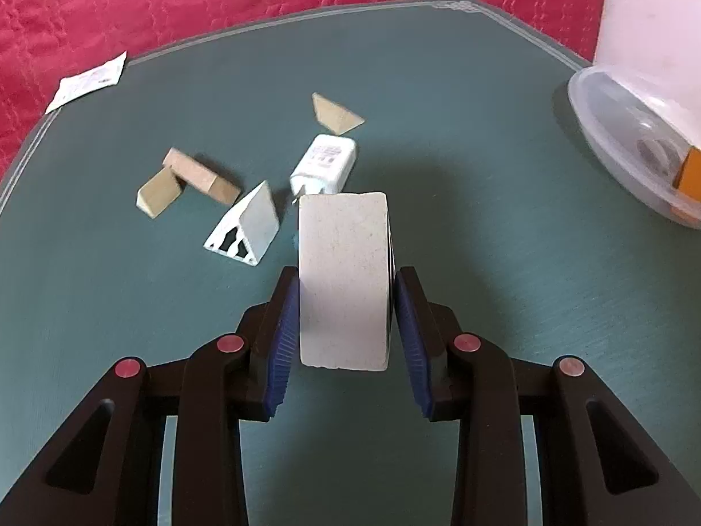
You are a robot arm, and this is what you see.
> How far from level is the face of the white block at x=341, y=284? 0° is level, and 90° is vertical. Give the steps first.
Normal (right, down, forward): [-0.17, 0.06, -0.98]
Up: [-0.07, -0.54, -0.84]
Result: 37 degrees.
